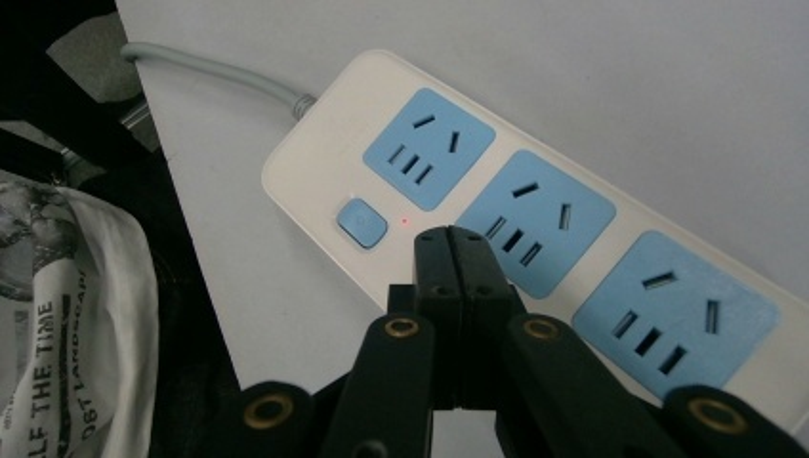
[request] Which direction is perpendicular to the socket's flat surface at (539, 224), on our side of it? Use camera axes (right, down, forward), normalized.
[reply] (-0.32, -0.28, -0.91)
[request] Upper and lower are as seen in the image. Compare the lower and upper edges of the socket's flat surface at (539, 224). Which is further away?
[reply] upper
